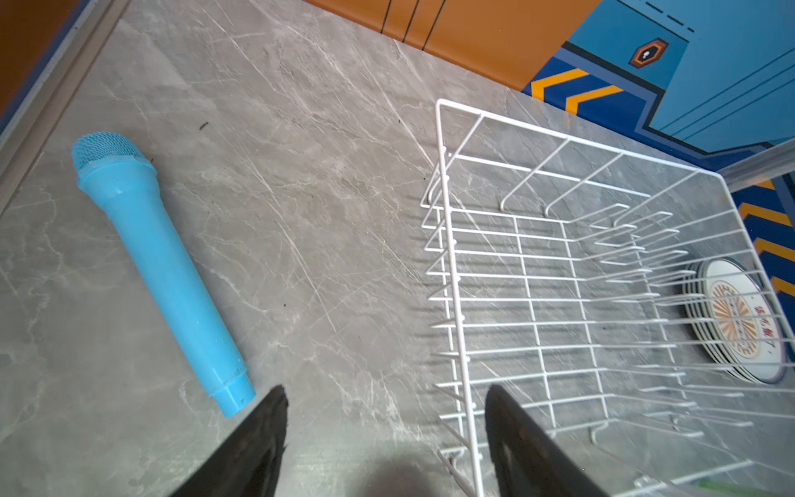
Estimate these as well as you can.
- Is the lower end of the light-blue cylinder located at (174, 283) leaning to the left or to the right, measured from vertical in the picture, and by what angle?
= right by 28°
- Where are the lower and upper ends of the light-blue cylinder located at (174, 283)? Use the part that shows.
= (242, 408) and (93, 133)
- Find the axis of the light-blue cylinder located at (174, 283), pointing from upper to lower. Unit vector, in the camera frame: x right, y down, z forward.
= (0.53, 0.85, -0.01)
